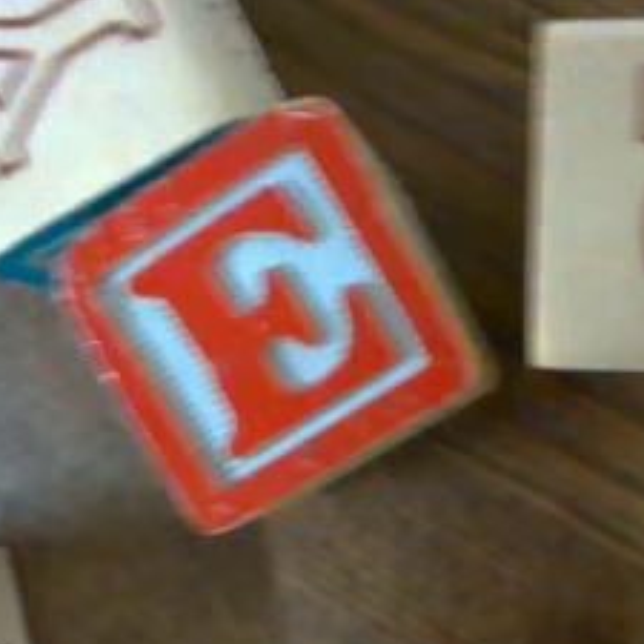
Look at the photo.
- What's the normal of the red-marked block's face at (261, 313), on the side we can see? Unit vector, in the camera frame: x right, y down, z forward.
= x=-0.26, y=-0.05, z=-0.97
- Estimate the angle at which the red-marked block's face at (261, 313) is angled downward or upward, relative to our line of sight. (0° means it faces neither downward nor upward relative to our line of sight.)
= 4 degrees upward
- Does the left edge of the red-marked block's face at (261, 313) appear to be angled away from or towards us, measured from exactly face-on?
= away from us
